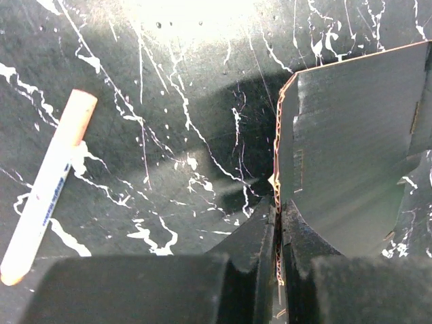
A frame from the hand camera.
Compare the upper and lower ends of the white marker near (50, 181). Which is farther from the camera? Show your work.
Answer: Ends: upper (85, 92); lower (8, 284)
Axis, lower to upper (right, down, forward): x=0.41, y=-0.89, z=-0.20
Result: lower
